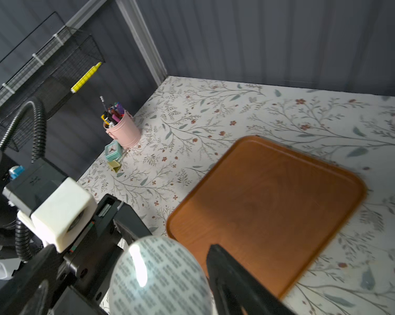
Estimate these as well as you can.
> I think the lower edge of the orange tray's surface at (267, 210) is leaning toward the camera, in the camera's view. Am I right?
Yes
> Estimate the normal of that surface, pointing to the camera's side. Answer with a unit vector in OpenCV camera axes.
x=-0.28, y=-0.54, z=-0.79
